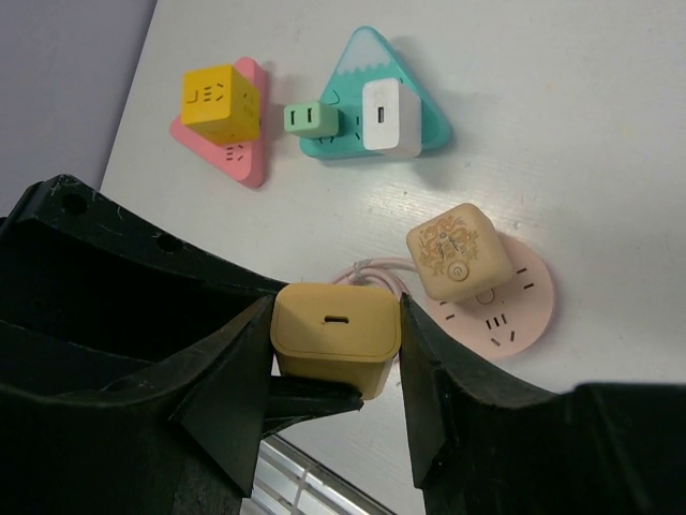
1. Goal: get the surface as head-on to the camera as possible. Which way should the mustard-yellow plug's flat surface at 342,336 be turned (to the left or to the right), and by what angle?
turn it left by 2 degrees
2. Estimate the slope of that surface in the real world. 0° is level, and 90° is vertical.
41 degrees
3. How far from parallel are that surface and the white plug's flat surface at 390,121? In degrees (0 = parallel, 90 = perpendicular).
49 degrees
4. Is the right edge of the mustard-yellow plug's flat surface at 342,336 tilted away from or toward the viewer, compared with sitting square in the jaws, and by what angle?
away by 4 degrees
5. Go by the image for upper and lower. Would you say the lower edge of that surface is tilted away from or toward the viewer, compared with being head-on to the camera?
toward
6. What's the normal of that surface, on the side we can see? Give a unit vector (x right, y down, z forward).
x=0.04, y=-0.55, z=-0.83
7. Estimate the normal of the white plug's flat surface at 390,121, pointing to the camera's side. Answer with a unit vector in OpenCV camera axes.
x=-0.48, y=0.08, z=-0.87
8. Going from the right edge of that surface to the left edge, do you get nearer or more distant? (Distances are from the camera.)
more distant
